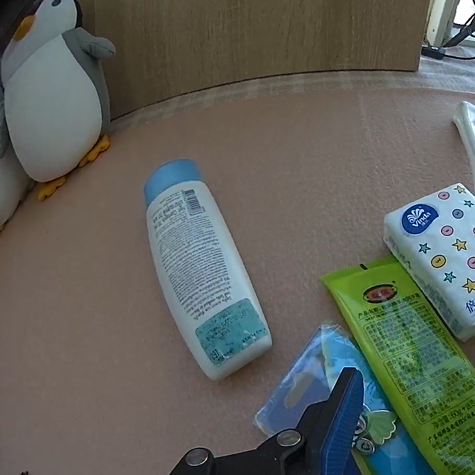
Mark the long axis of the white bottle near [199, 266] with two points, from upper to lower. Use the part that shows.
[168, 162] and [244, 366]

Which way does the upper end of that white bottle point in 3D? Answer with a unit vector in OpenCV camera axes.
[-0.36, -0.72, 0.59]

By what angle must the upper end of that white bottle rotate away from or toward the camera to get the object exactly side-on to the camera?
Turn it 39° toward the camera

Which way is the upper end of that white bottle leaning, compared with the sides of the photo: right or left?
Left

